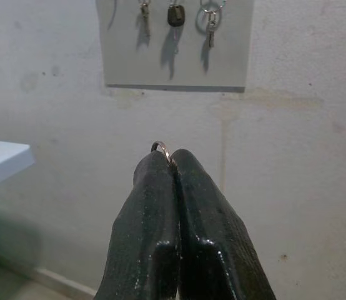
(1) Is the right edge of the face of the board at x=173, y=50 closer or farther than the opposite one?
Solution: Closer.
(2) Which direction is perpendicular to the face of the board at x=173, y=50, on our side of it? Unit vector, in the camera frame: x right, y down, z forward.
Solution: [-0.34, 0.43, -0.84]
